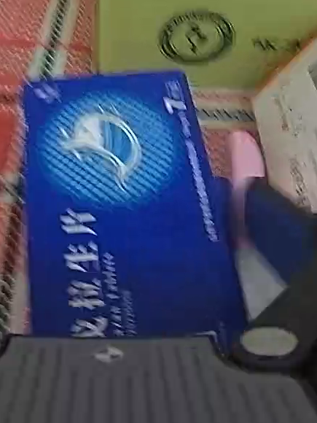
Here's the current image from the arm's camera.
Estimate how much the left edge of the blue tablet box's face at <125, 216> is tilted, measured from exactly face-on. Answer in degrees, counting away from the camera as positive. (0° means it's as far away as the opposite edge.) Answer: -2
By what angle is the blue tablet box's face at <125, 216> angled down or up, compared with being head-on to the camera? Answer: Up by 26°
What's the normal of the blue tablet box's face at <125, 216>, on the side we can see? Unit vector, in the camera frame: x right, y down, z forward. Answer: x=0.08, y=-0.46, z=-0.89
